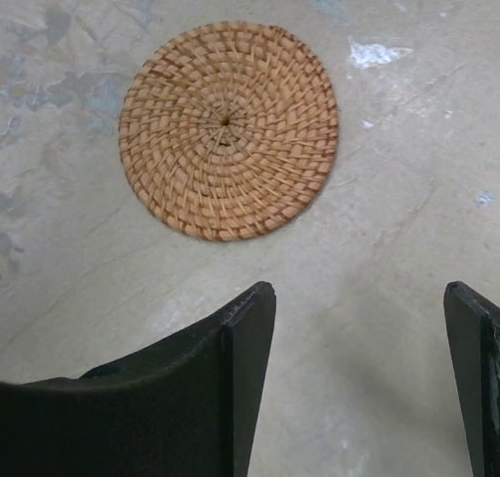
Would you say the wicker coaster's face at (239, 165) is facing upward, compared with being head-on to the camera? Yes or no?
yes
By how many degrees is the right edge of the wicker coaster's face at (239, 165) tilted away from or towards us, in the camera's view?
towards by 21°
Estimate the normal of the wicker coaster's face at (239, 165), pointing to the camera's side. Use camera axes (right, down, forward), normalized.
x=-0.33, y=-0.10, z=-0.94
